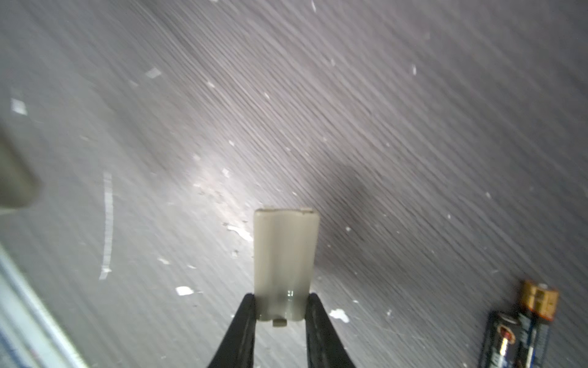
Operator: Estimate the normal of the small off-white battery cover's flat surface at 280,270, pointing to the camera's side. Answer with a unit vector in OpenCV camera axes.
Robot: x=0.07, y=0.41, z=-0.91
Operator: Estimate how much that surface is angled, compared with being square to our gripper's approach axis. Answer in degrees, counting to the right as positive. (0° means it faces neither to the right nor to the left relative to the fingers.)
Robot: 0
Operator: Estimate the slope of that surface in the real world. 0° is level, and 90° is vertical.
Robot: 23 deg.
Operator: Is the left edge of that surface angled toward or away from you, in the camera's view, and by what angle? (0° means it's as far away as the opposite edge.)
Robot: 1 deg toward me.
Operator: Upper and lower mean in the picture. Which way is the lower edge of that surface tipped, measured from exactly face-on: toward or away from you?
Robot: Away from me.
